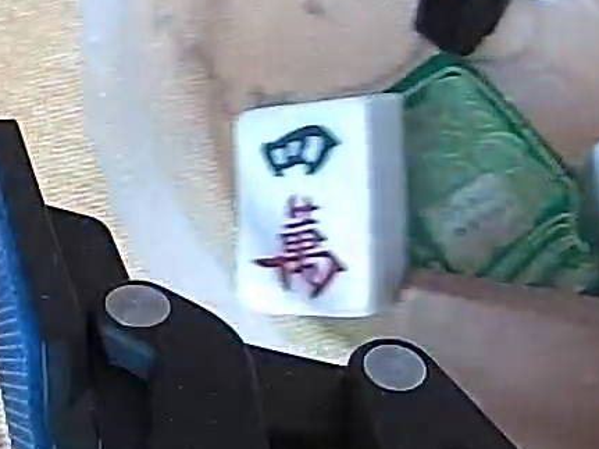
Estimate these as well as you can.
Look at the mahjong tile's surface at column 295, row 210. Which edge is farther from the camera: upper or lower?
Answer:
lower
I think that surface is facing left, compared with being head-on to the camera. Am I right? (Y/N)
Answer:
Y
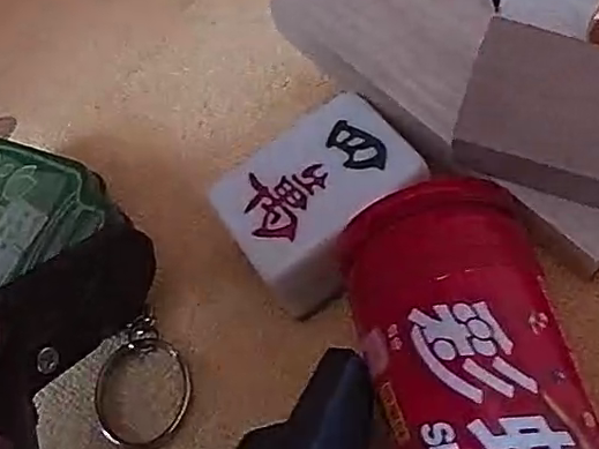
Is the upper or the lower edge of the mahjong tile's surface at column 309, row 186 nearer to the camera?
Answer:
lower
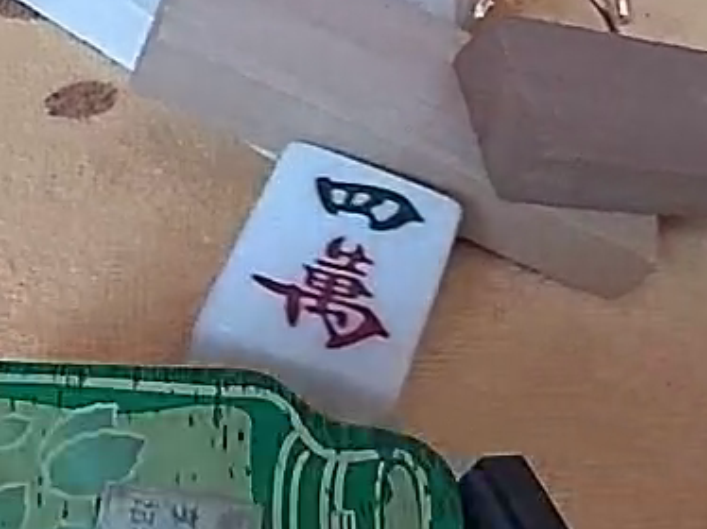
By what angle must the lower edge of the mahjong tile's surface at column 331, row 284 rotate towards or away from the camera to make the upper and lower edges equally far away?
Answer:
turn it away from the camera by 38 degrees
